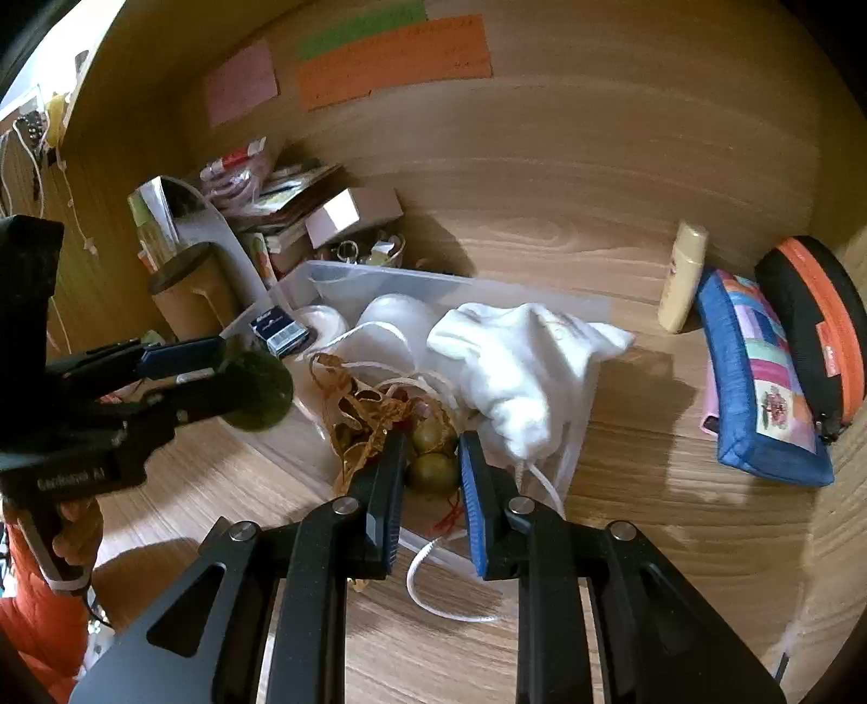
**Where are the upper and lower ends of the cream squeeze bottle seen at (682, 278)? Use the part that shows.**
(695, 225) and (666, 331)

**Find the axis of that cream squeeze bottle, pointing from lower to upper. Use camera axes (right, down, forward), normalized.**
[-0.18, -0.70, -0.69]

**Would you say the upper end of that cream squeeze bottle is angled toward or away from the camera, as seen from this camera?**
toward

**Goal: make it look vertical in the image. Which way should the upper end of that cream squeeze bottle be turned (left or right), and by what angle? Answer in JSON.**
{"turn": "left", "degrees": 15}

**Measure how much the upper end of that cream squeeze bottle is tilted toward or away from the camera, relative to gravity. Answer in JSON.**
{"direction": "toward", "degrees": 2}

